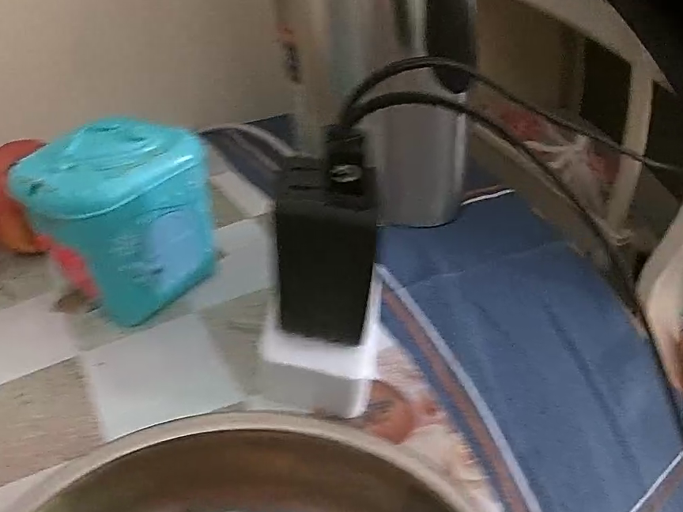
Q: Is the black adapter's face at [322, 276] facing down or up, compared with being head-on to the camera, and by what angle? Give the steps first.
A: Normal (right, down, forward): (-0.06, 0.63, -0.78)
Result: down by 42 degrees
